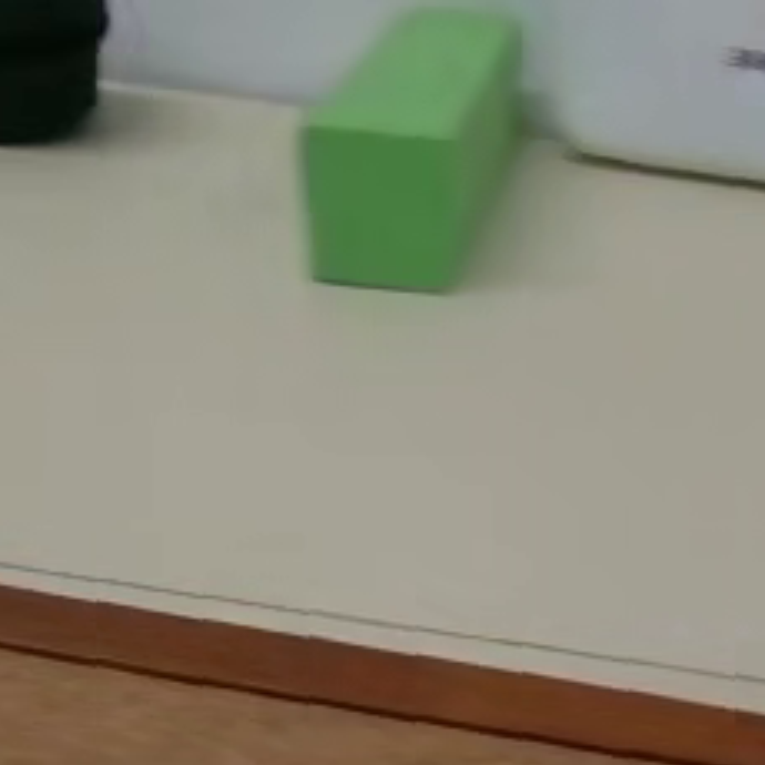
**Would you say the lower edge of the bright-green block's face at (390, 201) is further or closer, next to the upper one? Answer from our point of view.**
further

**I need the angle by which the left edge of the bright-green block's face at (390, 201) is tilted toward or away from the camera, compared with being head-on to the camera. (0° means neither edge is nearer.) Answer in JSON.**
{"direction": "away", "degrees": 12}

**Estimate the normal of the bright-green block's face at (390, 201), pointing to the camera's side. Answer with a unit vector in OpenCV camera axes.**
[-0.20, 0.34, -0.92]

